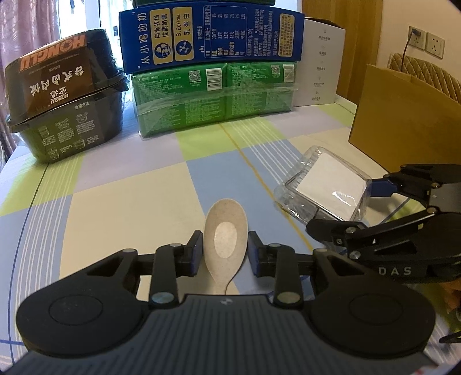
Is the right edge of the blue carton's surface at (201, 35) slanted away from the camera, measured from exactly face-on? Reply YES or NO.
YES
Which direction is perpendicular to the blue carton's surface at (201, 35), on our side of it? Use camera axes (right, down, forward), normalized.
(0.39, 0.62, -0.68)
